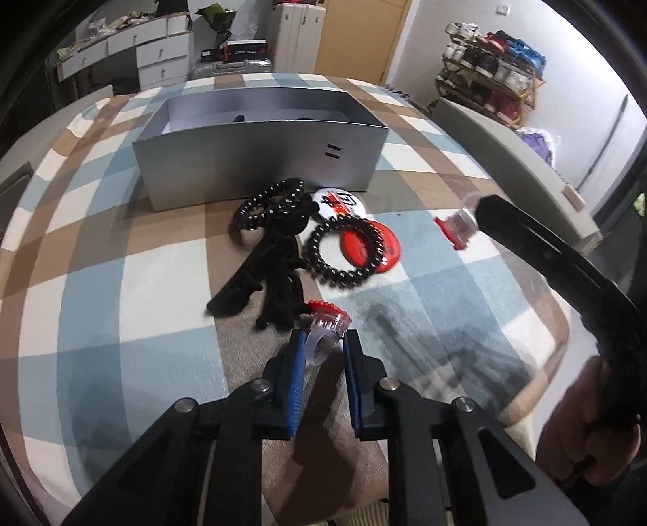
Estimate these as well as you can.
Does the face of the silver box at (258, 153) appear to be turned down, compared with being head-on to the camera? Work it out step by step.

Normal (right, down, forward): (0.27, 0.80, -0.53)
Result: yes

